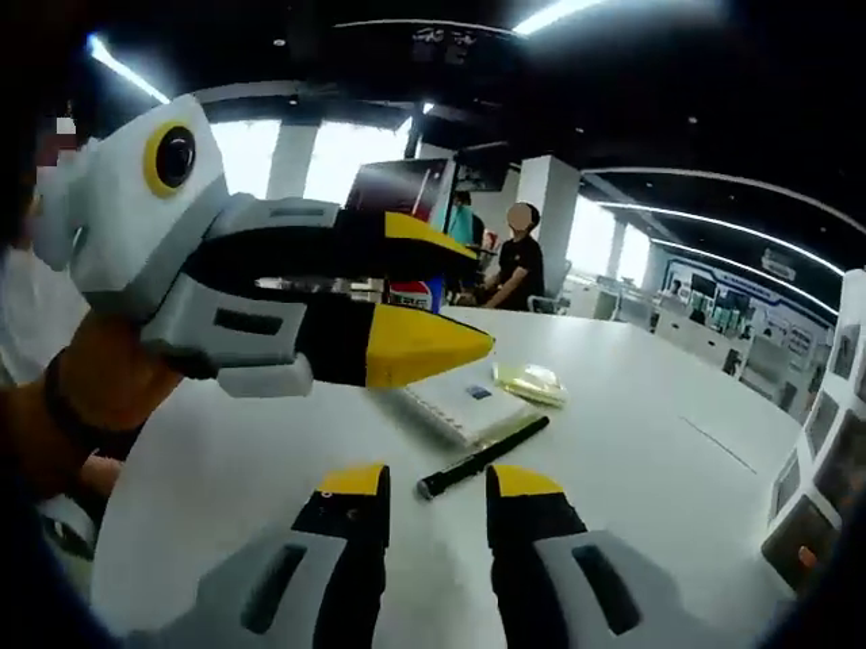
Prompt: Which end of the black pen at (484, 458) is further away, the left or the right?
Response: the right end

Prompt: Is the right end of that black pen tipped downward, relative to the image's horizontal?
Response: no

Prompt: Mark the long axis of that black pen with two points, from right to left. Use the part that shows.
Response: (548, 417) and (418, 493)

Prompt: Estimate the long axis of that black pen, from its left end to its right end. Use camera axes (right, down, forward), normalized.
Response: [0.76, -0.06, 0.65]

